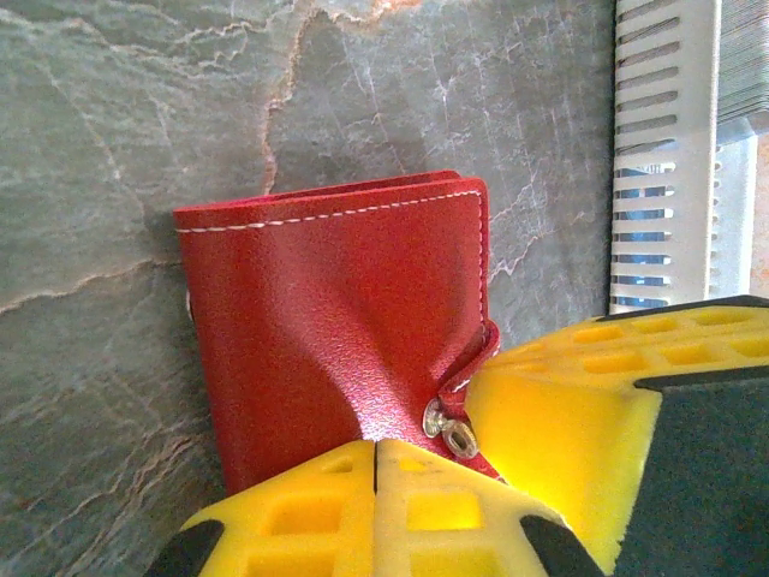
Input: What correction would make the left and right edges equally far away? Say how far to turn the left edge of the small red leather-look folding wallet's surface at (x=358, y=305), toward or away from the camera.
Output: Turn it 41° away from the camera
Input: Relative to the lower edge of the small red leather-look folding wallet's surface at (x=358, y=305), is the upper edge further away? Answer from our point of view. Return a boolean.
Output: False
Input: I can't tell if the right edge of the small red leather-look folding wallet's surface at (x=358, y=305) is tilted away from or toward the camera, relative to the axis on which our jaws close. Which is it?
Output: Away
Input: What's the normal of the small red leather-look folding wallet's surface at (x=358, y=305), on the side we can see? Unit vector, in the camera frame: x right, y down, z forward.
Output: (0.69, 0.12, -0.72)
